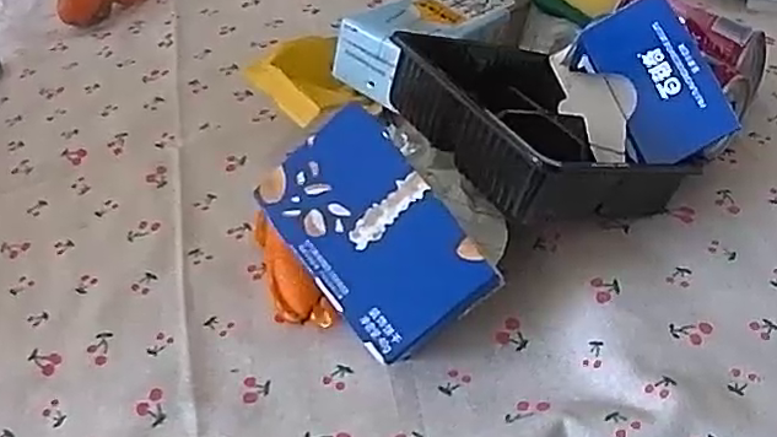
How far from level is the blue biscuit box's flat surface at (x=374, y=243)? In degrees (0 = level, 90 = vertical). 42 deg
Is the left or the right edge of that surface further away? The left edge
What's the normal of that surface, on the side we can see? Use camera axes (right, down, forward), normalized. x=-0.25, y=-0.08, z=-0.97
